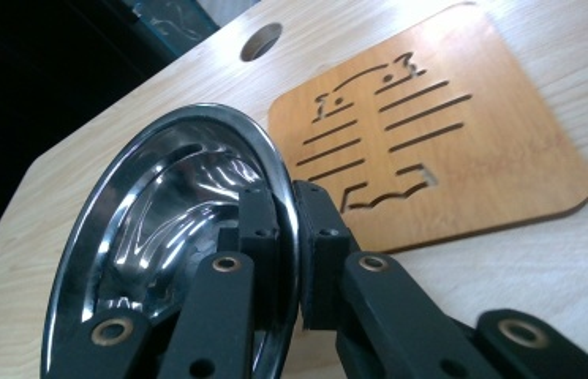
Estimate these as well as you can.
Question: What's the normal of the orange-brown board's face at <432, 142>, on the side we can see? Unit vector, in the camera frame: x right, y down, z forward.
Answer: (-0.51, -0.48, -0.72)

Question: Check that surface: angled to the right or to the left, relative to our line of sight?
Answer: Left.

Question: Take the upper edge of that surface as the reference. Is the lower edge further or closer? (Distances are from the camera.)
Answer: Closer.

